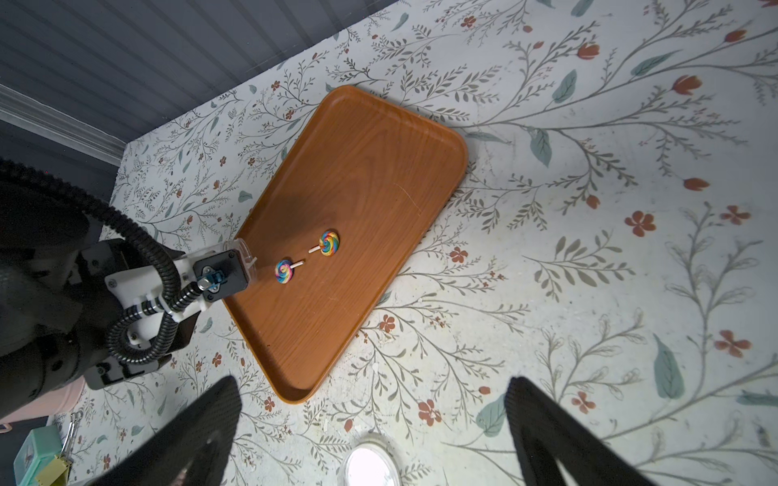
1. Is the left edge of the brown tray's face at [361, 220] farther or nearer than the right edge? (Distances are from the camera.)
farther
